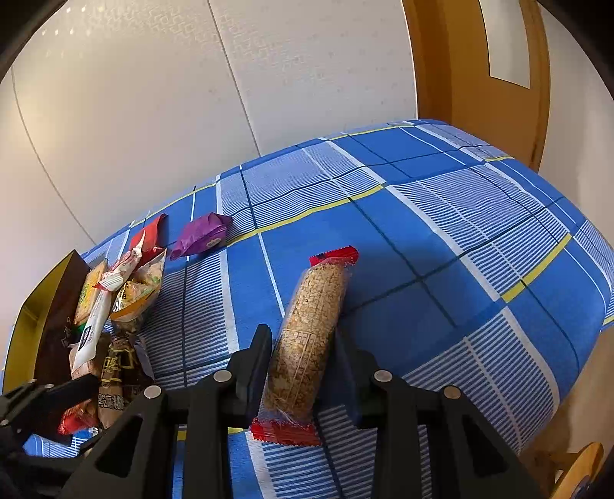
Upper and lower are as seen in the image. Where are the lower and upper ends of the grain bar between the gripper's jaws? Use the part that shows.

(273, 444) and (334, 241)

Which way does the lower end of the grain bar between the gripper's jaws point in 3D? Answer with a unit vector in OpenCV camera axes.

[-0.27, 0.77, -0.59]

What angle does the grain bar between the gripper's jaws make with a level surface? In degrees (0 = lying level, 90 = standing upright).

4°

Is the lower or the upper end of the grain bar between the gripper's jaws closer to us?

the lower end

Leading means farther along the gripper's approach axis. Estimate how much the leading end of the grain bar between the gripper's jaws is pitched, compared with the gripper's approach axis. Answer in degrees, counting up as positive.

42

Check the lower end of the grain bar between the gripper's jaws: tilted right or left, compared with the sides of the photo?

left

